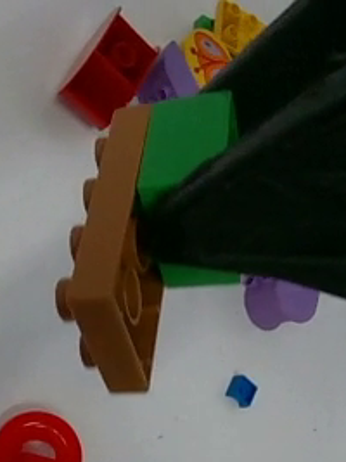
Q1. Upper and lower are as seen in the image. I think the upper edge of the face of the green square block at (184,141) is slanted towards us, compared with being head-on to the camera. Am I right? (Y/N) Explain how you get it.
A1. Normal (right, down, forward): x=-0.20, y=-0.73, z=-0.65
Result: N

